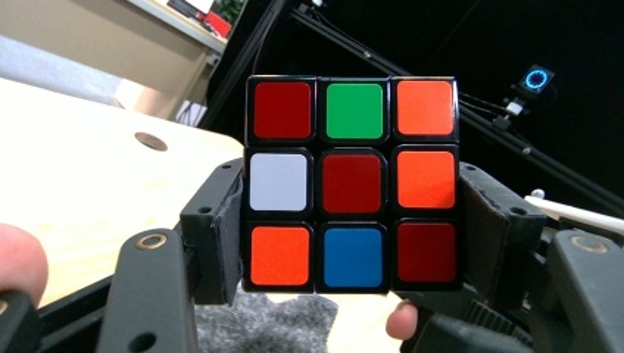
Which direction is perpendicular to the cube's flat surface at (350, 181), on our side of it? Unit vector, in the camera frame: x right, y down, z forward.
(-0.02, -0.09, -1.00)
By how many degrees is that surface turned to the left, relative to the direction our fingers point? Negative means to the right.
2
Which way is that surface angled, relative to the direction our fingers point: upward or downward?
Up.
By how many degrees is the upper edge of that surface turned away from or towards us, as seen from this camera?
4° away.
